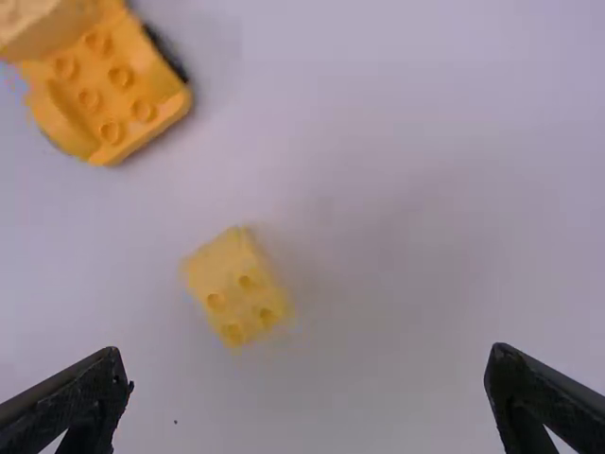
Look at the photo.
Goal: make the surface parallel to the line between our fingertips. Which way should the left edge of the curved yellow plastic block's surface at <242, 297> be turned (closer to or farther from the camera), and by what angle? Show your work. Normal (right, down, forward): [0.08, 0.05, -1.00]
Line between the fingertips: [1.00, -0.01, -0.01]
Result: turn it 5° farther from the camera
